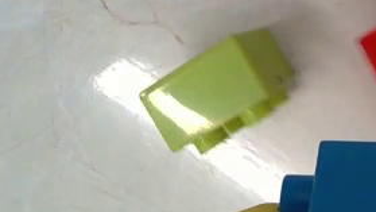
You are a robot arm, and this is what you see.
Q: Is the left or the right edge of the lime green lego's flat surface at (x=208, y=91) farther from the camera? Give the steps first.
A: Normal (right, down, forward): [-0.42, 0.18, -0.89]
Result: the left edge
